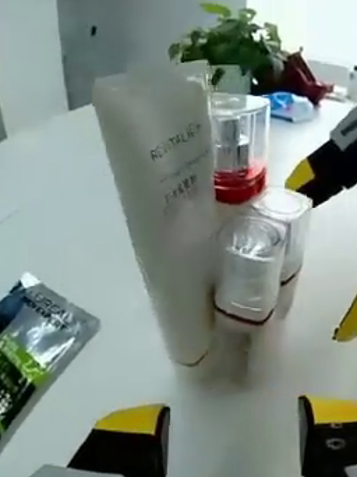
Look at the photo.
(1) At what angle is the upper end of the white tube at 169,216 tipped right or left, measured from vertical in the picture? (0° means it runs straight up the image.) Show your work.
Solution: Ends: upper 152,67; lower 194,364
Result: Left by 8 deg.
